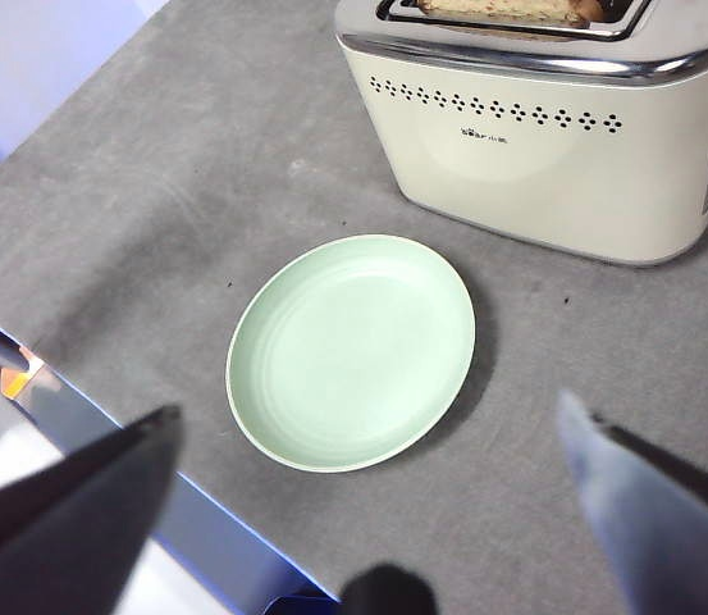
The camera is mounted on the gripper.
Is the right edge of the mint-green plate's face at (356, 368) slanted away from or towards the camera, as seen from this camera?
Towards the camera.
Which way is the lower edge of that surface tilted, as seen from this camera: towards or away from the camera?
Towards the camera.
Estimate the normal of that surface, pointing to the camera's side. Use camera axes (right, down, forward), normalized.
x=-0.36, y=-0.52, z=-0.78
